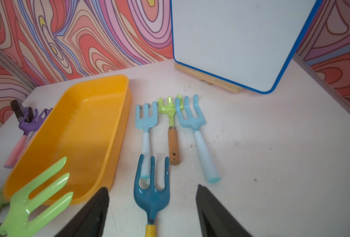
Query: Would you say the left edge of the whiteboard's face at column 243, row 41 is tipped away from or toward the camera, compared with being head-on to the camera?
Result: away
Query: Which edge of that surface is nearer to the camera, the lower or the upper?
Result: upper
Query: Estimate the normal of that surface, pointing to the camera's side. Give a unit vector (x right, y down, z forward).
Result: (-0.71, 0.53, -0.46)
